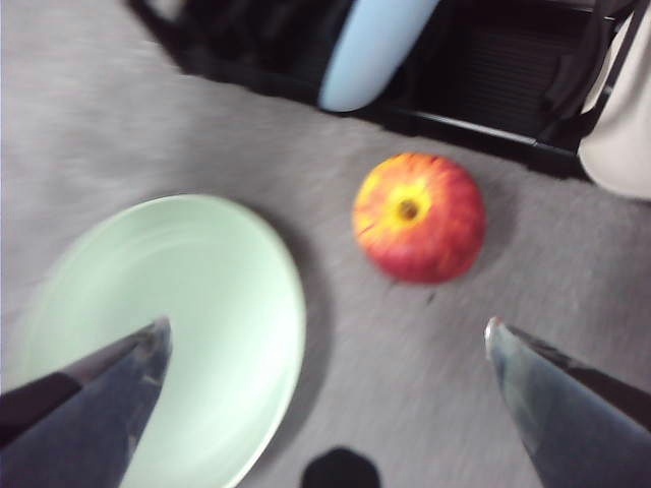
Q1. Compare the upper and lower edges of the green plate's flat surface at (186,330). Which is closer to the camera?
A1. lower

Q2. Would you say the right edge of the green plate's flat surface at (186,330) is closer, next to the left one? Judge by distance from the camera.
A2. yes

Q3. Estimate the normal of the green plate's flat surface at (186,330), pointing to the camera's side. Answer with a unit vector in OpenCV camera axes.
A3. x=-0.29, y=-0.36, z=-0.89

